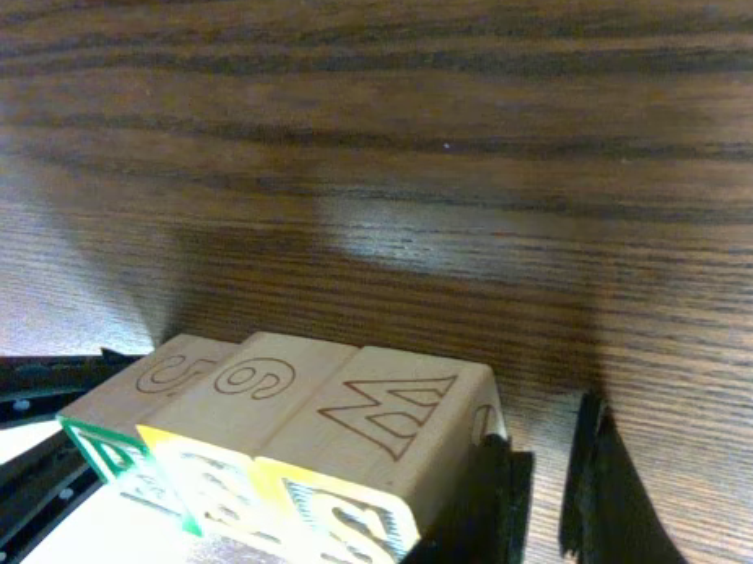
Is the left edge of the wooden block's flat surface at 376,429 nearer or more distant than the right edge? More distant
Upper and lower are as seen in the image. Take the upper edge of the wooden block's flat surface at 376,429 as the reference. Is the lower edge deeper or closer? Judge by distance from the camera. Closer
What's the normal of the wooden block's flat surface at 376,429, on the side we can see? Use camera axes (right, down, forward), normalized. (-0.25, -0.85, -0.46)
